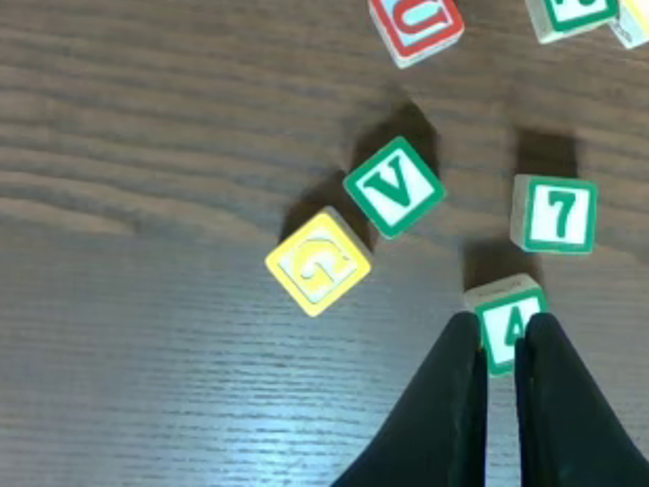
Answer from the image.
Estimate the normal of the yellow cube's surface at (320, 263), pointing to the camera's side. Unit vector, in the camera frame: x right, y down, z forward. x=-0.08, y=0.14, z=-0.99
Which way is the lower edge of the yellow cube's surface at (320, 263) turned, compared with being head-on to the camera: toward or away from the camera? away
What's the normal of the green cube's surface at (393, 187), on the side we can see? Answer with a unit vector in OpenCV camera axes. x=-0.10, y=0.14, z=-0.99
